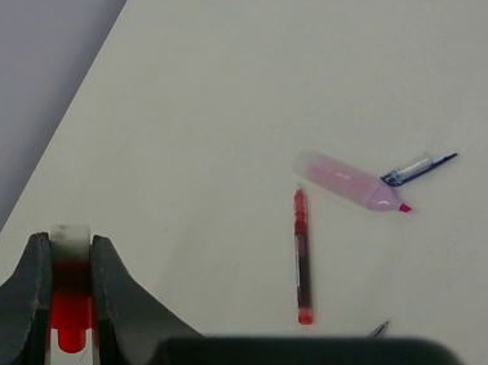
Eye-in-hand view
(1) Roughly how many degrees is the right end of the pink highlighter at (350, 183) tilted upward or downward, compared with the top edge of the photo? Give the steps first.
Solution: Ends: right (410, 210); left (296, 158)
Result: 25° down
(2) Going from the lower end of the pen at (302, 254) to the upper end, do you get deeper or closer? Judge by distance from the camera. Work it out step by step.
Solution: Ends: upper (299, 186); lower (306, 324)
Axis, lower to upper (right, down, forward): x=0.01, y=-0.87, z=0.49
Result: deeper
